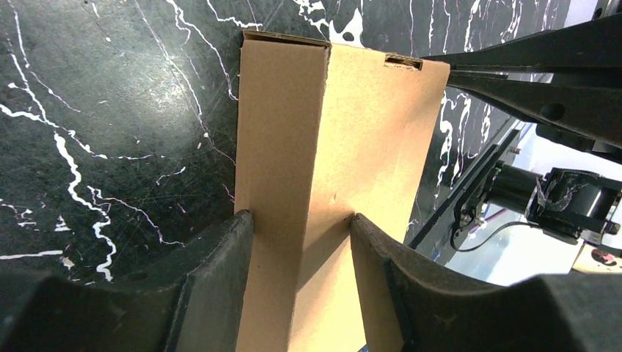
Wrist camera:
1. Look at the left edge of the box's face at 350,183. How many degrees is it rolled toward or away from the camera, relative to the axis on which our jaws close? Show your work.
Normal (right, down, forward): (0.71, 0.37, -0.60)
Line between the fingertips: (1.00, 0.00, 0.02)
Result: 44 deg toward
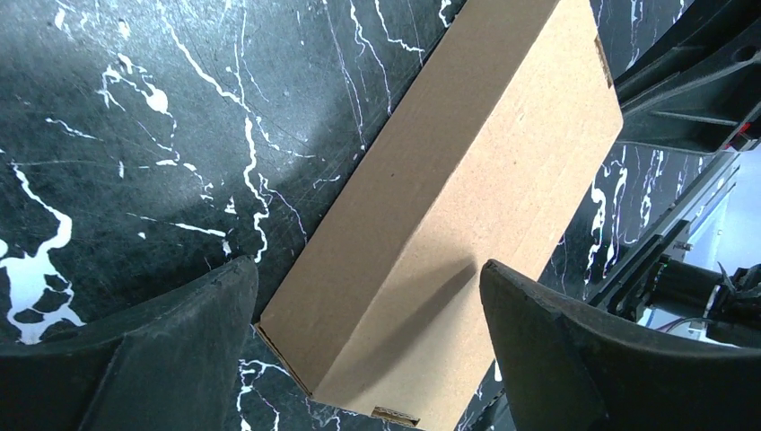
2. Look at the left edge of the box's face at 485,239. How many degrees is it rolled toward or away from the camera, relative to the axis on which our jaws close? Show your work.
Normal (right, down, forward): (0.61, 0.25, -0.75)
Line between the fingertips: (1.00, 0.00, 0.02)
Result: 36 deg toward
